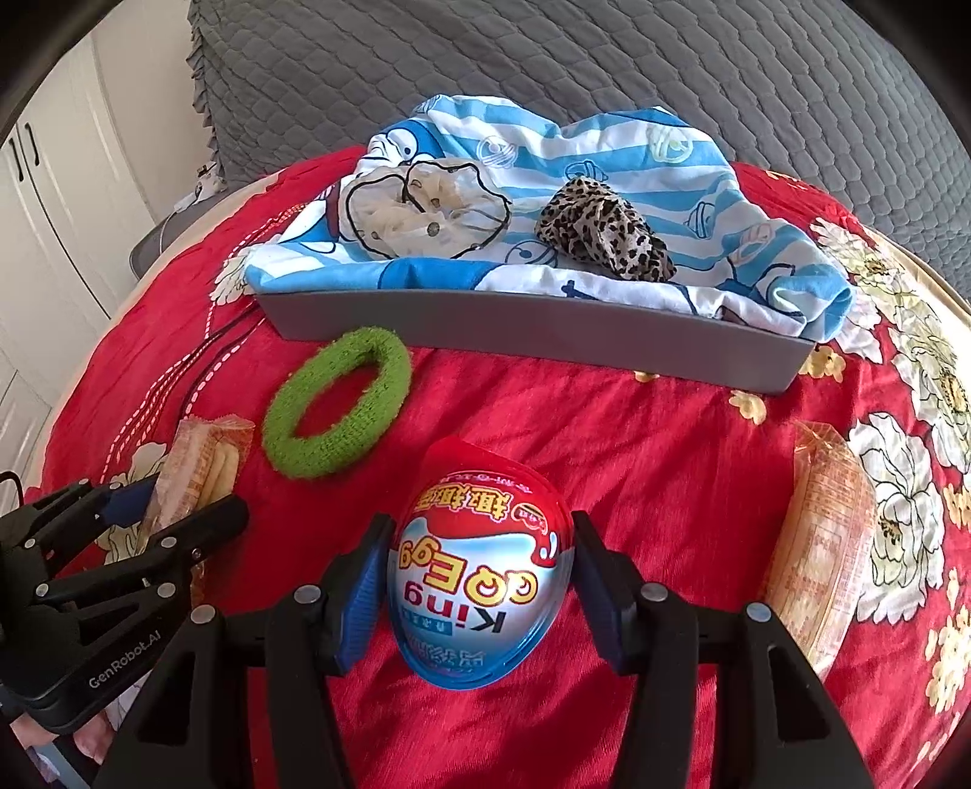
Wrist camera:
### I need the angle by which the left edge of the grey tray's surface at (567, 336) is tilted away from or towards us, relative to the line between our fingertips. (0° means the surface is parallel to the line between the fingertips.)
Away by 15°.

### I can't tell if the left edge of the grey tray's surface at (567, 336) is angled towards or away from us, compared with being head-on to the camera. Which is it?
Away.

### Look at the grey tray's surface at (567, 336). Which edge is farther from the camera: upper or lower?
Lower.

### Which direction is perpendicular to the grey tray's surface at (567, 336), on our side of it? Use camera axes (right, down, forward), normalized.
x=-0.25, y=0.78, z=-0.57

